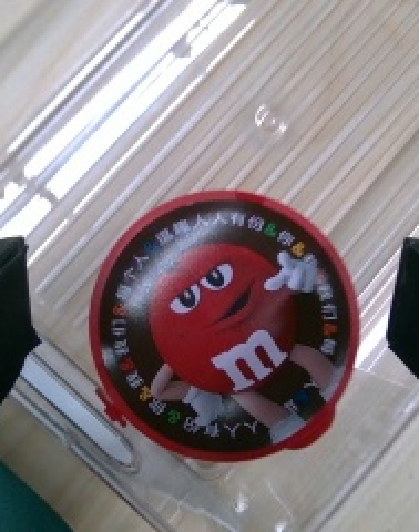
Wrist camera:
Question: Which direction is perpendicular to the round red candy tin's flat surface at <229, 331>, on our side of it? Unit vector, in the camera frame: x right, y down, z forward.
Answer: [0.06, -0.10, -0.99]

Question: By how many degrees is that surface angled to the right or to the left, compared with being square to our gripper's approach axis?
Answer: 0°

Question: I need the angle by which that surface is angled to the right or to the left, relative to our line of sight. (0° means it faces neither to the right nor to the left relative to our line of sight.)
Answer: 6° right

